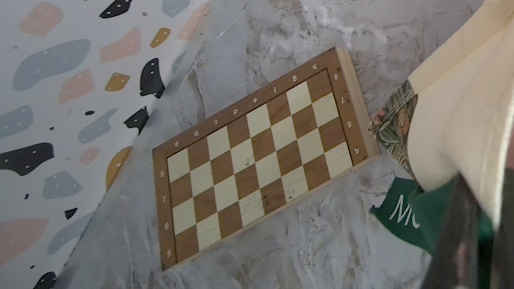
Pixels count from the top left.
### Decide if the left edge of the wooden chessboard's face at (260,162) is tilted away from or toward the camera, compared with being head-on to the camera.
Away.

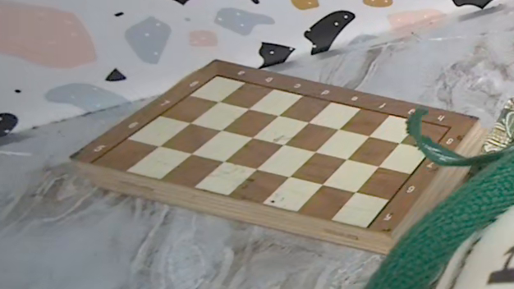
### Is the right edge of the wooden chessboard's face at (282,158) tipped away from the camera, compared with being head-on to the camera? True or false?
False.

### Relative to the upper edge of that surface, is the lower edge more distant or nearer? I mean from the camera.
Nearer.

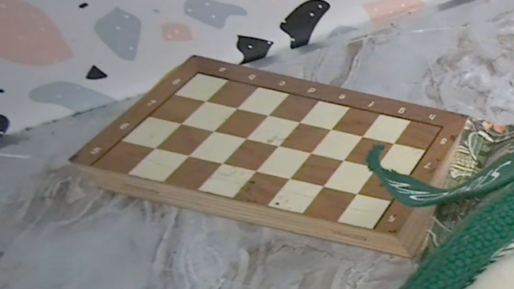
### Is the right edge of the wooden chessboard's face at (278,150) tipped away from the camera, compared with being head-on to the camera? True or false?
False.

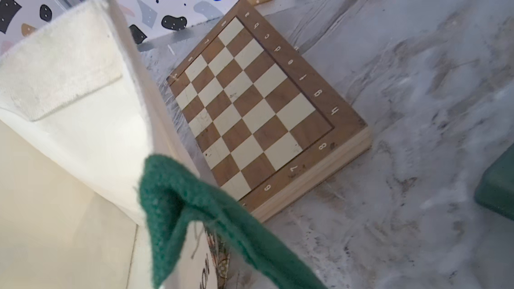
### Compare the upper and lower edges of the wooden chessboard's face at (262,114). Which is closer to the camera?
Lower.

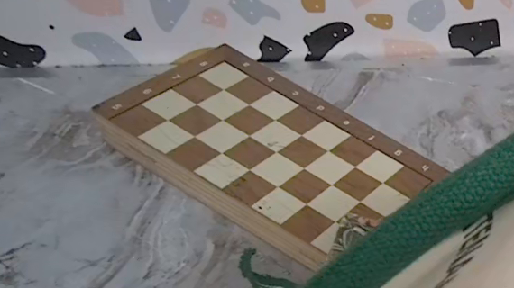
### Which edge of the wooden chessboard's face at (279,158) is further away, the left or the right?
Left.

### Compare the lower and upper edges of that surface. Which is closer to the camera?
Lower.

